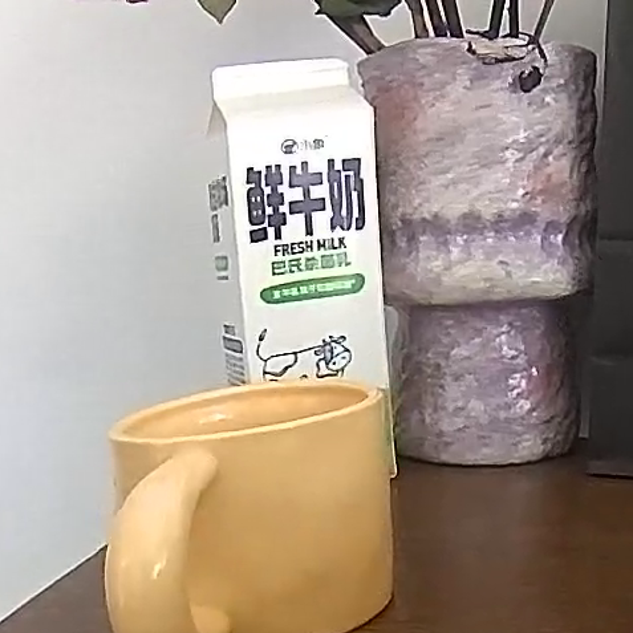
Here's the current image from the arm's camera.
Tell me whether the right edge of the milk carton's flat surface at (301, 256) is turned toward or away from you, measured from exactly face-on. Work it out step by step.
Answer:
Normal (right, down, forward): (0.25, 0.04, -0.97)
Result: away
